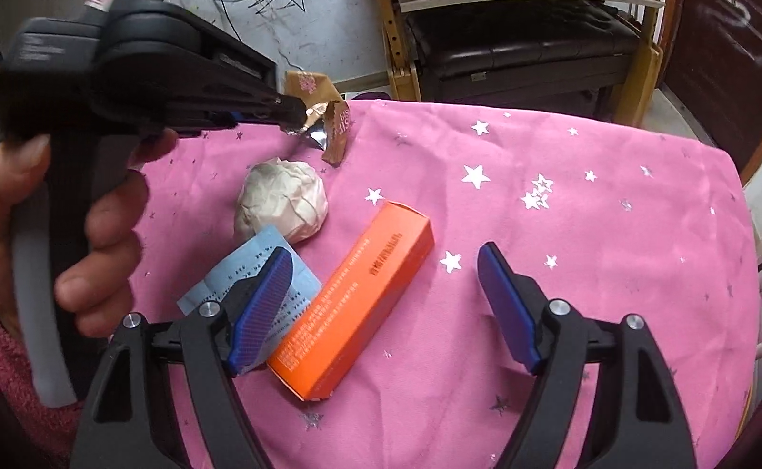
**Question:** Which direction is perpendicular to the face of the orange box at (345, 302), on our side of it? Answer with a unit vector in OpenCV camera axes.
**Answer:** [-0.22, -0.44, -0.87]

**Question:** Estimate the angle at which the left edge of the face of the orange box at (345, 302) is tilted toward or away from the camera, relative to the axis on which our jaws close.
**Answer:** 13° away.

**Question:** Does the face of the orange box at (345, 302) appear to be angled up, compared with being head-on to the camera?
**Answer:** Yes.

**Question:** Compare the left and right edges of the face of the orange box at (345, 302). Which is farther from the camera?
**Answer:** Left.

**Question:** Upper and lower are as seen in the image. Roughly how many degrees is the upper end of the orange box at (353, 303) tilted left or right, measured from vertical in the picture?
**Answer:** 34° right.

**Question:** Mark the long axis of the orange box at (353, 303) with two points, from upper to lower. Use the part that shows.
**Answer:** (413, 209) and (290, 392)

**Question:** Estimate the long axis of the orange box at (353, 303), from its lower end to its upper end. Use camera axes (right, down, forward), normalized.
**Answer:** [0.53, -0.81, 0.26]

